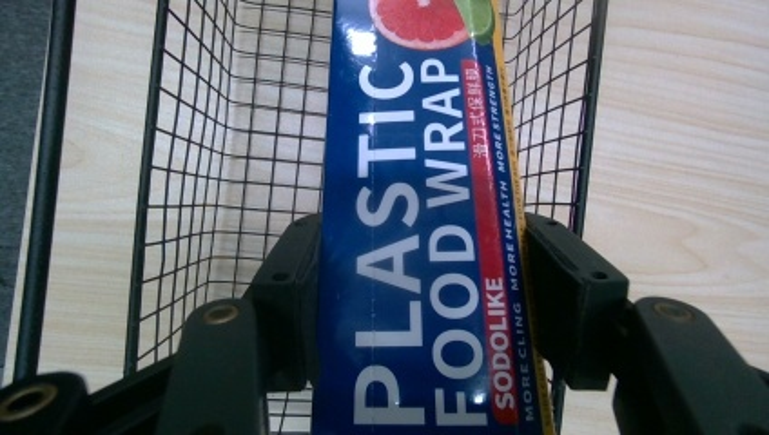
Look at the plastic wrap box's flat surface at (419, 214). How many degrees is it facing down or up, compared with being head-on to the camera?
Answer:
up by 15°
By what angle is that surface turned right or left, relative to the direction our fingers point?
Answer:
right by 1°
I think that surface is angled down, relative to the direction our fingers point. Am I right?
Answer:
no
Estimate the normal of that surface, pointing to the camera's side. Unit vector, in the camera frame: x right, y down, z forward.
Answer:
[0.02, -0.25, -0.97]
